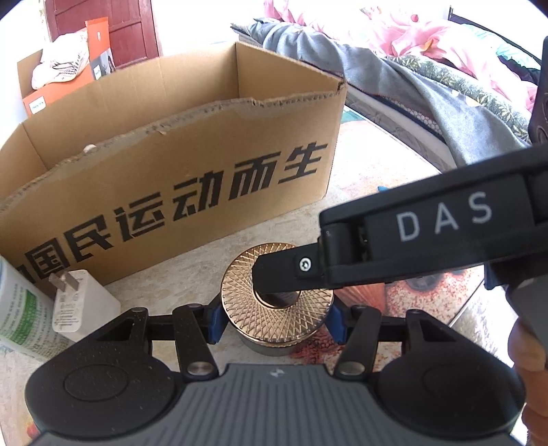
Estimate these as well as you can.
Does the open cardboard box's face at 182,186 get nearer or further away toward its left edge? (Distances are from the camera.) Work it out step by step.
Normal (right, down, forward): (0.45, 0.71, -0.54)
Result: nearer
